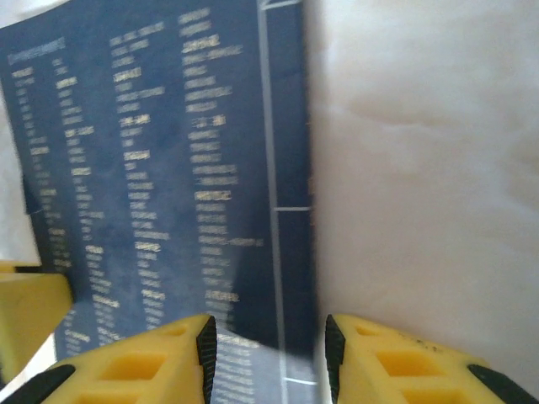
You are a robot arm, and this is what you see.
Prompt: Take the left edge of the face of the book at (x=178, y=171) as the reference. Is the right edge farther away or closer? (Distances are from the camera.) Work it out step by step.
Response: Normal (right, down, forward): x=-0.42, y=0.18, z=-0.89
Result: closer

